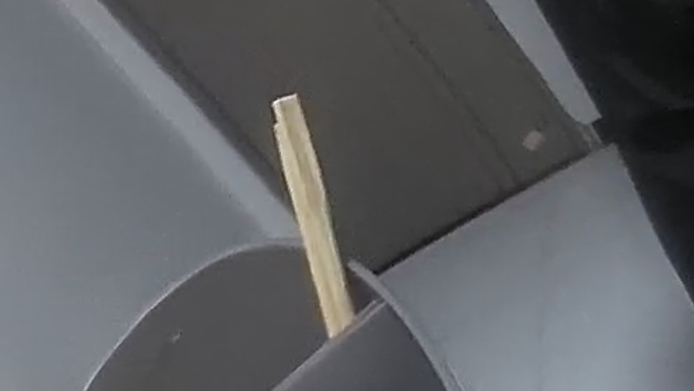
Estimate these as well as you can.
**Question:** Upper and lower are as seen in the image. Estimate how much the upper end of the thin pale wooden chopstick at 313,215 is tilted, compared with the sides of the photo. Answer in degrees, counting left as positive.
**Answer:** 14

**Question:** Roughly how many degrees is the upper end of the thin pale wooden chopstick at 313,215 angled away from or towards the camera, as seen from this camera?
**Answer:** towards by 9°

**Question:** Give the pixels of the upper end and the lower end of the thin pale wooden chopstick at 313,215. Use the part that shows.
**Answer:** 282,97 and 343,334

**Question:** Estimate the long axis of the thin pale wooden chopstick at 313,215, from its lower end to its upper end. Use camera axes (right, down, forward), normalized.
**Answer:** [-0.23, -0.96, -0.14]

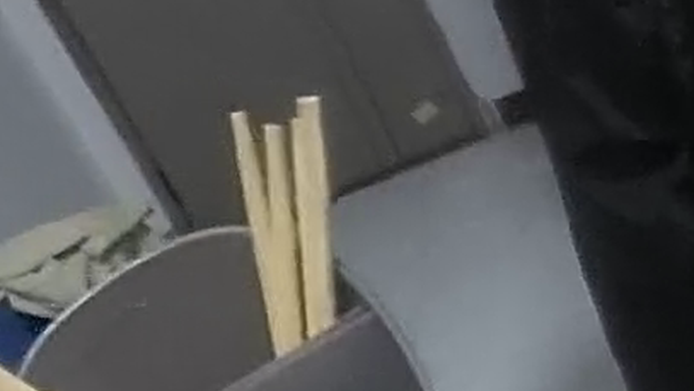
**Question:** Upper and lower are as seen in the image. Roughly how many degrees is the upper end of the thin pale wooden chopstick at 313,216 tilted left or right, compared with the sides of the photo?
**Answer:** left by 3°

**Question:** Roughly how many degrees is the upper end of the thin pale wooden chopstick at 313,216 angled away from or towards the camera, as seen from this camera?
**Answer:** towards by 12°

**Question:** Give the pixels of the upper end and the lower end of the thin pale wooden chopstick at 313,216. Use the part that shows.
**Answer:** 305,96 and 320,336

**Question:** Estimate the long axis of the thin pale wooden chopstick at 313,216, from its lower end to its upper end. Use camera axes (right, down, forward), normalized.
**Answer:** [-0.04, -0.98, -0.19]

